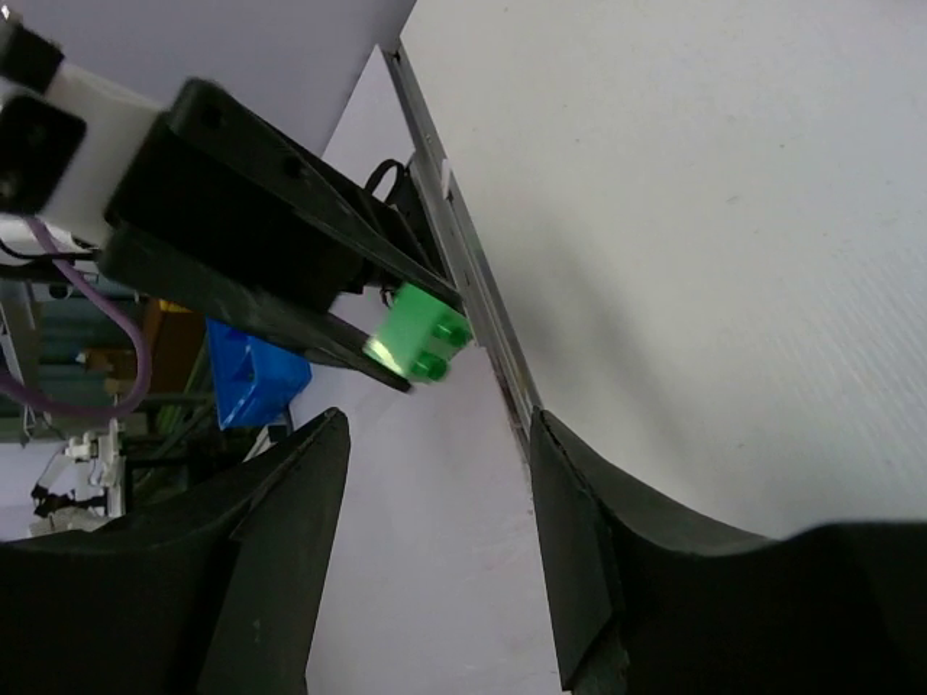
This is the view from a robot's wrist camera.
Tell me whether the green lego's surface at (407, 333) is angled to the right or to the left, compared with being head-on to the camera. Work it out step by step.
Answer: Normal (right, down, forward): x=-0.30, y=-0.13, z=-0.95
Result: to the left
